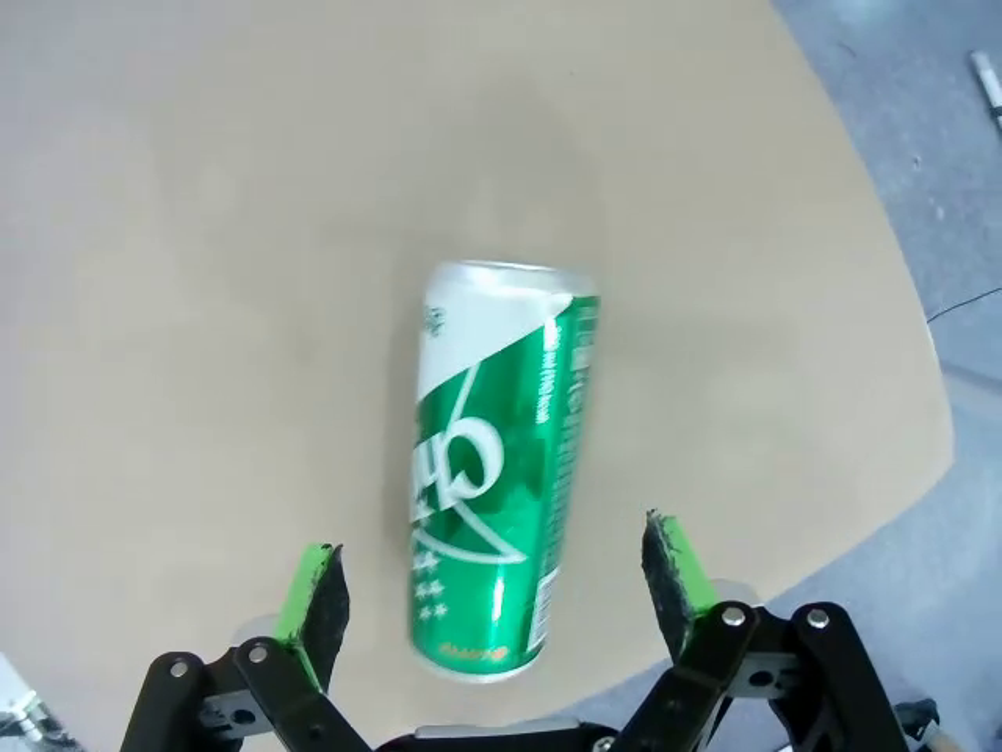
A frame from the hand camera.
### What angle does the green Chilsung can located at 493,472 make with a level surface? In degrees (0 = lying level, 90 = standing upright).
0°

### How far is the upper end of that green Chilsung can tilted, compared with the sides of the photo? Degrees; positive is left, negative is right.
-6

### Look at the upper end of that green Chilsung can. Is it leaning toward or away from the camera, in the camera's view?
Toward

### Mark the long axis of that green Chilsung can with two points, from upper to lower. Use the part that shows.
513,264 and 472,680

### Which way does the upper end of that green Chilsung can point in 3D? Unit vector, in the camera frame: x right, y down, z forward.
(0.10, -0.97, -0.21)

